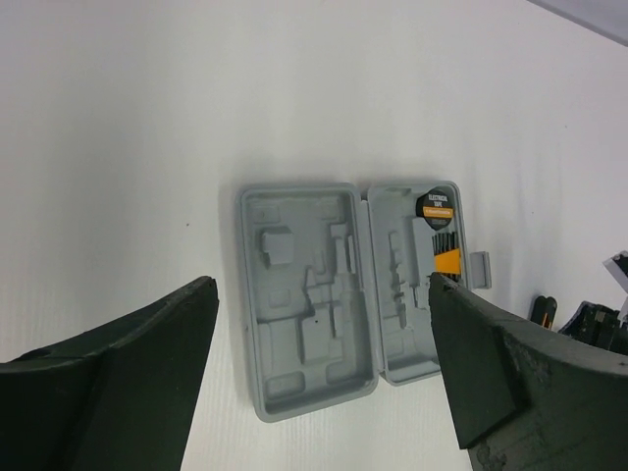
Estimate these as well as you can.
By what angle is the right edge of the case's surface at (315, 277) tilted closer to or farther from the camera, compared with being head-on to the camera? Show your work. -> Normal (right, down, forward): [0.36, -0.11, -0.93]
Result: Farther by 21°
